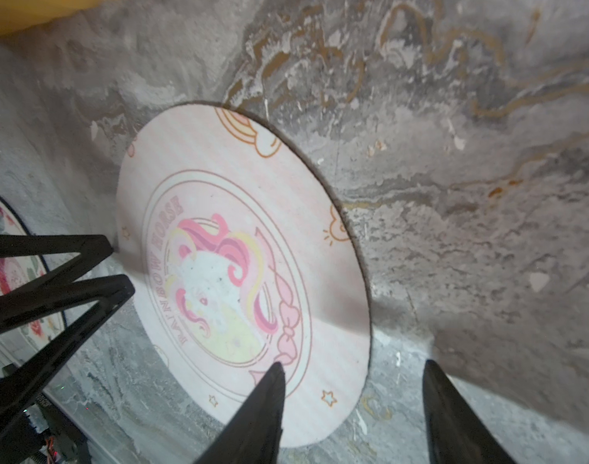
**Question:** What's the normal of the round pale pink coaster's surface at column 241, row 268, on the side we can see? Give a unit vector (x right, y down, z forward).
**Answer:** (-0.60, 0.25, -0.76)

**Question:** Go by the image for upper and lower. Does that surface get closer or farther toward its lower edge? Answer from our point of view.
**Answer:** farther

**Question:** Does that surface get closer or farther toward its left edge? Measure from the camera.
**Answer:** farther

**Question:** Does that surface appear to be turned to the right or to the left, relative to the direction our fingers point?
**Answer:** to the left

